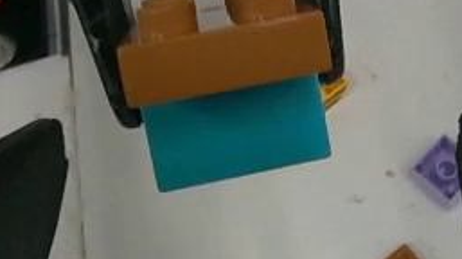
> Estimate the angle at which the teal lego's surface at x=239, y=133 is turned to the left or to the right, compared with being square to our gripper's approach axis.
7° right
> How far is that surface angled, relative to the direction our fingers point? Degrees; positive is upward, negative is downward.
36
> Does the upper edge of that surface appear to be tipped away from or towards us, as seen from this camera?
towards
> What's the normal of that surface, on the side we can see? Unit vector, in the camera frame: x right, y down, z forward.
x=0.02, y=0.37, z=-0.93
